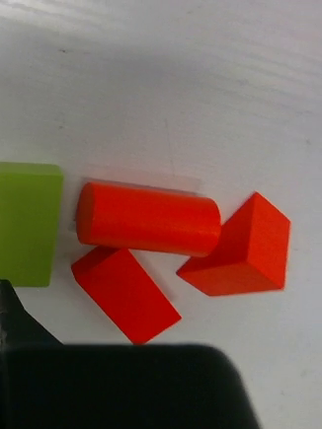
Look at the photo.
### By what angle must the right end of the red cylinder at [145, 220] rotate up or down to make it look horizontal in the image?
Turn it 8° up.

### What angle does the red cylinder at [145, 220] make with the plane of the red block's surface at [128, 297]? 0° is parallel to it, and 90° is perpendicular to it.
0°.

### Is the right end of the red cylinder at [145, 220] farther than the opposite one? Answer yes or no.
Yes.

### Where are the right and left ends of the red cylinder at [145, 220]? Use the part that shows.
[220, 230] and [77, 211]

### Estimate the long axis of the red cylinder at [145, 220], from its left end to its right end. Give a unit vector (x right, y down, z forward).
[0.88, 0.14, 0.45]

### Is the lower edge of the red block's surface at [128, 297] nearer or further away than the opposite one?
Further away.

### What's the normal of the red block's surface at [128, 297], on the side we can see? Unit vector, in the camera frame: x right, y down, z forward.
[0.39, 0.36, -0.85]

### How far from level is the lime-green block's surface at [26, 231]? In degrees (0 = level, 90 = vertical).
1°.

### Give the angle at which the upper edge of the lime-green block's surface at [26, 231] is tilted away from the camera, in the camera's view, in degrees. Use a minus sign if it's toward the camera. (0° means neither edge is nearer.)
-24

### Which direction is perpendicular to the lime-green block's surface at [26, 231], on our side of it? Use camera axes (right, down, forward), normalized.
[0.37, 0.37, -0.85]

